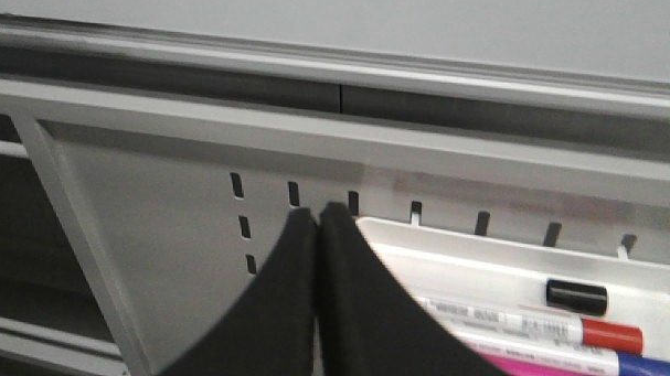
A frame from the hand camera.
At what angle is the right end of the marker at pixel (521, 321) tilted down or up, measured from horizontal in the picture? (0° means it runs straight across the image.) 10° down
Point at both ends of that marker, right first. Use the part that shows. (642, 341) and (414, 302)
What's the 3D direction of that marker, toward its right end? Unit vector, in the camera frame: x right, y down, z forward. x=0.97, y=0.11, z=-0.21
